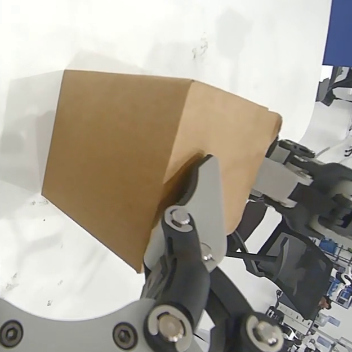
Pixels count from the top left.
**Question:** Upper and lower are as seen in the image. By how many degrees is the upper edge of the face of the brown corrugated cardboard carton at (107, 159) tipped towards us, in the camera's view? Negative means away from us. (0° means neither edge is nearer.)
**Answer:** 1

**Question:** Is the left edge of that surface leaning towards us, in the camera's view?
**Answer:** No

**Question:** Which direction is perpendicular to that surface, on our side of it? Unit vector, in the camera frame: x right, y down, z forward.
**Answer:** x=-0.50, y=0.06, z=-0.86

